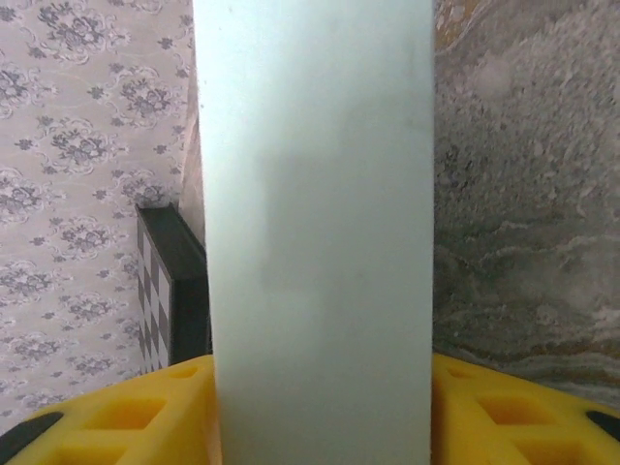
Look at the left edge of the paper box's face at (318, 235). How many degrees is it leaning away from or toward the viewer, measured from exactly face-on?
Away by 2°.

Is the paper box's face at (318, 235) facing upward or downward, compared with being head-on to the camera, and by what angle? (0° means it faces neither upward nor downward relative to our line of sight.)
Down by 7°.

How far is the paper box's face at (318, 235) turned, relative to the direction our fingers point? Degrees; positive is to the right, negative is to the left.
-2

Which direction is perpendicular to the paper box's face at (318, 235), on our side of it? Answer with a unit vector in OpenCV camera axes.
x=-0.05, y=0.12, z=-0.99

